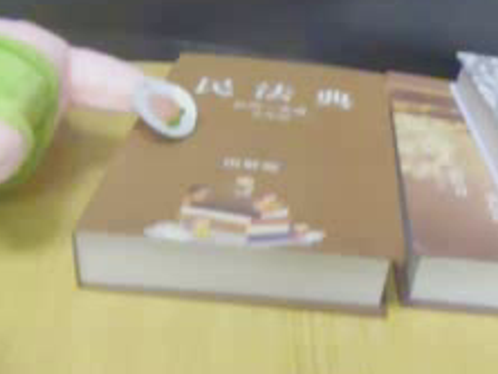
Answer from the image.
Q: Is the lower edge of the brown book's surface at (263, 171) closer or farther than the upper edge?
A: closer
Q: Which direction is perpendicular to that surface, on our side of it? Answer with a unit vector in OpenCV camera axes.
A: [0.09, -0.85, -0.52]
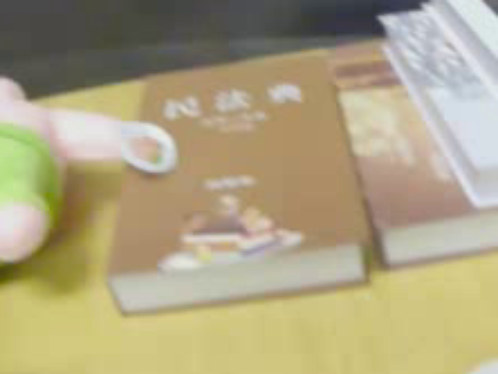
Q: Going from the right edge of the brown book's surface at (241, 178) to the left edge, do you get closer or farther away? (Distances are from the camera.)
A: farther away
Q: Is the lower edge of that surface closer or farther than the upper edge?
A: closer
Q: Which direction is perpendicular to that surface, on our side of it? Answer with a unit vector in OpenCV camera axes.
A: [-0.15, -0.78, -0.61]
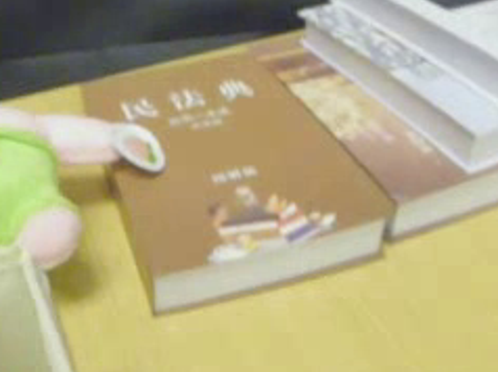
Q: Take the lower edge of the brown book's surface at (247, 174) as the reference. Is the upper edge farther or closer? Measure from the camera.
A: farther
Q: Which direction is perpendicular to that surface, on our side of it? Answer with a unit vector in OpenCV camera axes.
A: [0.02, -0.78, -0.62]
